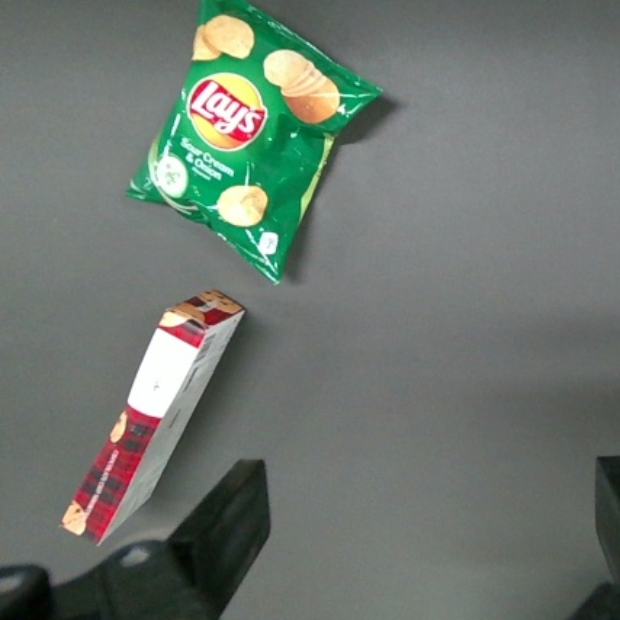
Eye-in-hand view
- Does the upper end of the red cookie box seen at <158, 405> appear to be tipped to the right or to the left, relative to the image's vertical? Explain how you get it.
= Ends: upper <216, 290>; lower <89, 541>
Result: right
